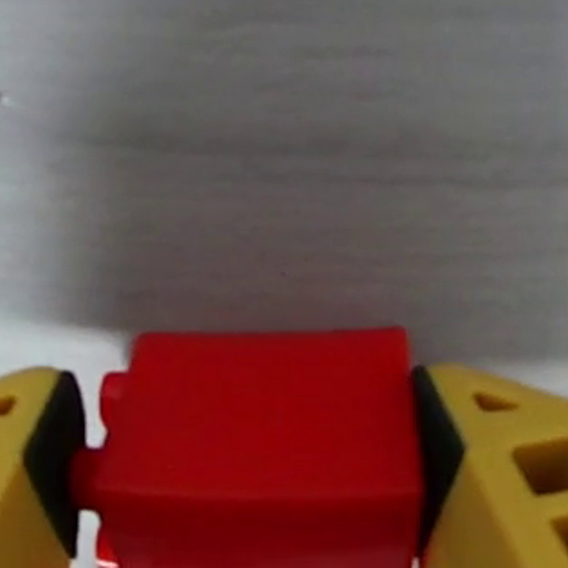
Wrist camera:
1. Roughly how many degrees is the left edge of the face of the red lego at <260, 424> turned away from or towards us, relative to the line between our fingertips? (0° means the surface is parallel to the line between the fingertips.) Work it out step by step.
Normal (right, down, forward): [-0.04, -0.83, -0.56]
Line between the fingertips: [1.00, -0.01, 0.03]
Result: 2° away
